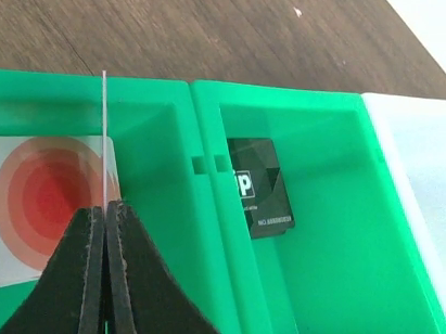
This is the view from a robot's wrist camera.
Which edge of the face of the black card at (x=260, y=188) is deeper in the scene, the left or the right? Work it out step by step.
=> Normal (right, down, forward): (0.66, -0.20, -0.72)
Result: the right edge
